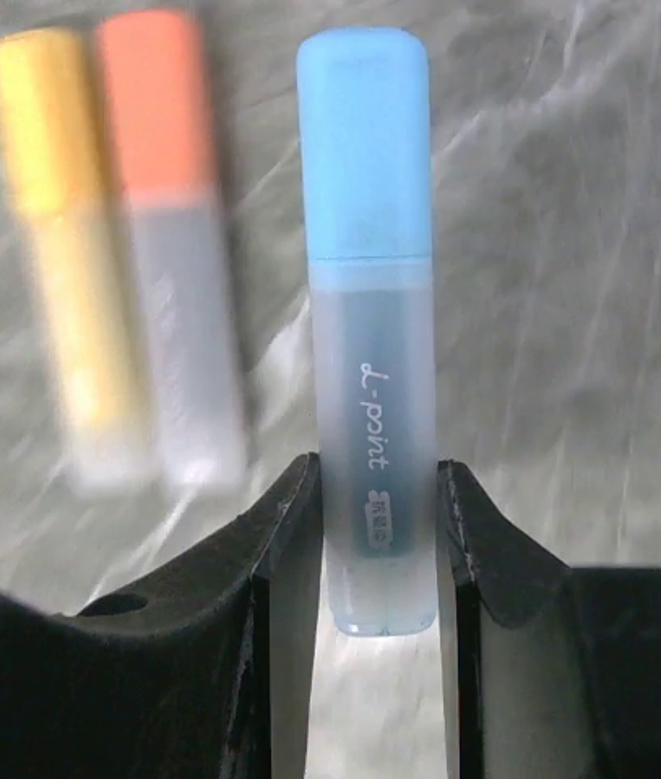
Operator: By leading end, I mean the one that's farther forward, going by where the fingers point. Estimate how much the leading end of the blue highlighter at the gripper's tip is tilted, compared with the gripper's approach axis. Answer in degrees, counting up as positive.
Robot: 56
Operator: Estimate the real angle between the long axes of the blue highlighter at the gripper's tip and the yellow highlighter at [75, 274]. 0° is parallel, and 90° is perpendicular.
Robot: 8°
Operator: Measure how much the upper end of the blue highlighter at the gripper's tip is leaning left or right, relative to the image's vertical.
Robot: 2° left
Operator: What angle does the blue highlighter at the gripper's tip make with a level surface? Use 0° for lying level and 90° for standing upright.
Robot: 7°
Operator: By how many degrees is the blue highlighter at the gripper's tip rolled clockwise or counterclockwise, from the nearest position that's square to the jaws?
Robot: 1° counterclockwise
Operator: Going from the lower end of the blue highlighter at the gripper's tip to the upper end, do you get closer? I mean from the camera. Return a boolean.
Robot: True
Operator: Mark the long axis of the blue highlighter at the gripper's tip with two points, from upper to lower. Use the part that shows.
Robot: [361, 28] and [385, 635]
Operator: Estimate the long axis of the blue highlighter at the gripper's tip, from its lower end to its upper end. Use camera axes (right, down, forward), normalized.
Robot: (-0.05, -0.96, -0.27)
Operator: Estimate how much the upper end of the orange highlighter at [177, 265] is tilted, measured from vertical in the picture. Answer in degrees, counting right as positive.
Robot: -7
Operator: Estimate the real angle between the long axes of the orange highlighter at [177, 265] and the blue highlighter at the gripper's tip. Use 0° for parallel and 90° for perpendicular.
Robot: 5°
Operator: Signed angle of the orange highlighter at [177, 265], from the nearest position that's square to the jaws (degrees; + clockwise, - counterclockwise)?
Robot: -5
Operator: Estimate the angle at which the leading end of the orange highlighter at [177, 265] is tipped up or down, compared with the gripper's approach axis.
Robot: 51° up
